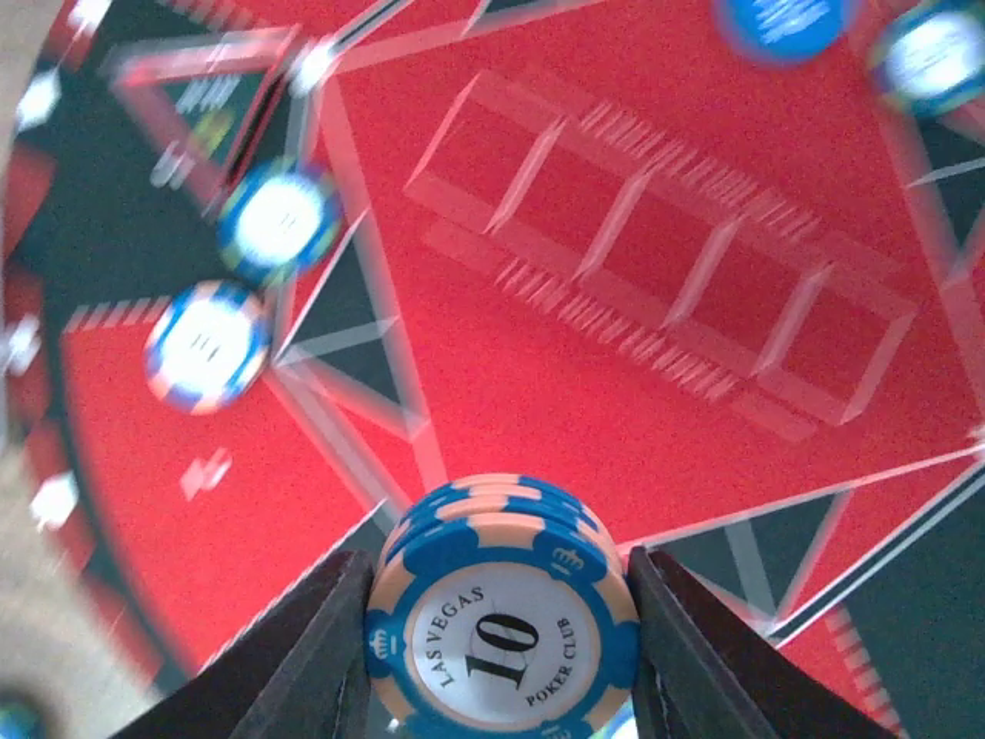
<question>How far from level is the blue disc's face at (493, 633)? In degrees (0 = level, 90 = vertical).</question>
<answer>12°</answer>
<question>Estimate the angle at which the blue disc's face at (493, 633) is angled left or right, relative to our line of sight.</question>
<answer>1° left</answer>
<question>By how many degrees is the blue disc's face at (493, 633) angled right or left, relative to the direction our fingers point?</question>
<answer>0°</answer>
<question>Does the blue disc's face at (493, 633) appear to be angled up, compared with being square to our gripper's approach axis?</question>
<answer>Yep</answer>
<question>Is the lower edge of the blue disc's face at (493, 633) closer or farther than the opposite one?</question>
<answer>Farther</answer>
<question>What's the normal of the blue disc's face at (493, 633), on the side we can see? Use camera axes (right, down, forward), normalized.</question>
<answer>x=-0.02, y=0.15, z=-0.99</answer>
